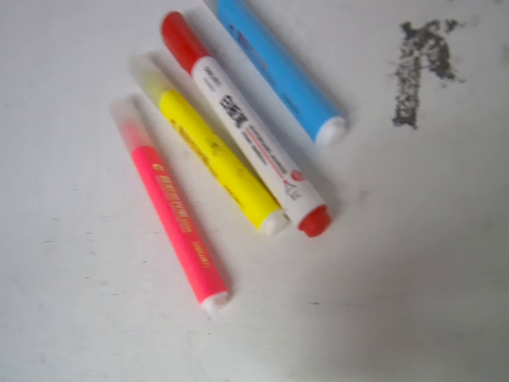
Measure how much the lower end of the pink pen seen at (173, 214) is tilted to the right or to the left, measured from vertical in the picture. To the right by 26°.
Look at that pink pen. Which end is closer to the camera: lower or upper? The lower end.
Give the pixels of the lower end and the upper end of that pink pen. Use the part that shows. (220, 310) and (117, 101)
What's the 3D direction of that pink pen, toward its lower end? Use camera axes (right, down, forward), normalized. x=0.49, y=0.76, z=-0.43
